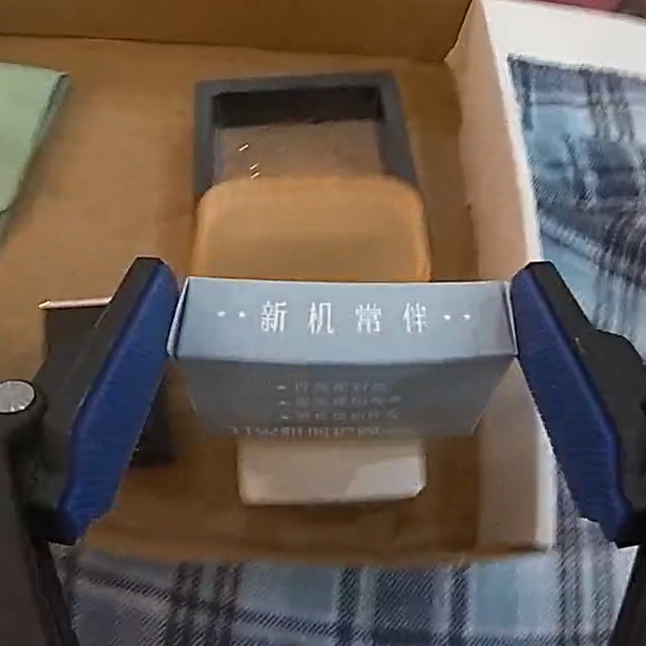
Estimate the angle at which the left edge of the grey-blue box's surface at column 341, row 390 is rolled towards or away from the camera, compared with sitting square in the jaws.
towards by 1 deg
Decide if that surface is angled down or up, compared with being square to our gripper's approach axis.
down
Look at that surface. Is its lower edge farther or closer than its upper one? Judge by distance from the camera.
farther
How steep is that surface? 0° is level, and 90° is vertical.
79 deg
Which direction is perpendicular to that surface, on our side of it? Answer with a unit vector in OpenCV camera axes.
(0.00, 0.86, -0.51)
